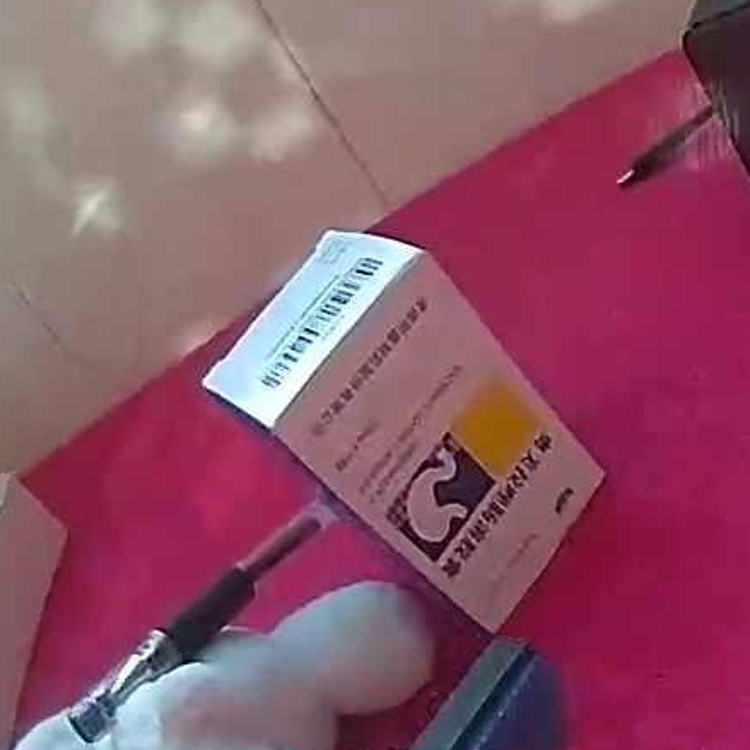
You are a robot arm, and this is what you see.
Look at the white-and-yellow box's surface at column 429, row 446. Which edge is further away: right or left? the right edge
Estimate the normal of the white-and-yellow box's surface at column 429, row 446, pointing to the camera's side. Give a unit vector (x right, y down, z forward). x=0.43, y=0.17, z=-0.89
